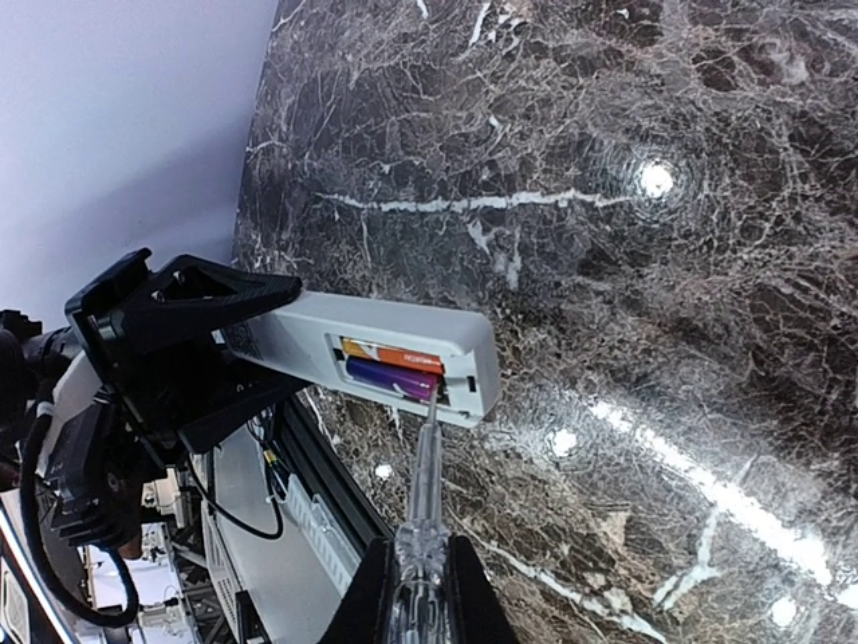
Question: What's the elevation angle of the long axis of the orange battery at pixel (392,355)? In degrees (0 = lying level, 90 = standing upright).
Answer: 19 degrees

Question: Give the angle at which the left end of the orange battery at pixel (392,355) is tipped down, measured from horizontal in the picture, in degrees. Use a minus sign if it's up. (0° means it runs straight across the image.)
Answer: -11

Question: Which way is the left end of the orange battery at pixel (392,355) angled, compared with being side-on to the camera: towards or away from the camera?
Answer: Away

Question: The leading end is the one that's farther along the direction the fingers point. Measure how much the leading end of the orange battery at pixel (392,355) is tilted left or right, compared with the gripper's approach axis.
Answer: Left by 56 degrees

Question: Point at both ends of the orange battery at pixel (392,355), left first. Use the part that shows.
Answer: (339,345) and (444,366)

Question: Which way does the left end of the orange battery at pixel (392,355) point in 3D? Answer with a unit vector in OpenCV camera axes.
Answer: x=-0.84, y=-0.12, z=0.53

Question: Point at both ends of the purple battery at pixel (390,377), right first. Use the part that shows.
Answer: (435,389) and (345,365)

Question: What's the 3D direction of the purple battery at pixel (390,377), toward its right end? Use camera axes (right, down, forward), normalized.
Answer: x=0.83, y=0.15, z=-0.54

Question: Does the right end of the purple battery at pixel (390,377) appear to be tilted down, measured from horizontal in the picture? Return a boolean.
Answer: True

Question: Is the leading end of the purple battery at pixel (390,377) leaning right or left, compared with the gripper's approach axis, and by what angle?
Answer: Left by 55 degrees

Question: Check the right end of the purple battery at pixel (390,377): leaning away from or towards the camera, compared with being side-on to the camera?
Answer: Towards

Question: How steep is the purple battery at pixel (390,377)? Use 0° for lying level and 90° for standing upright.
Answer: 18 degrees

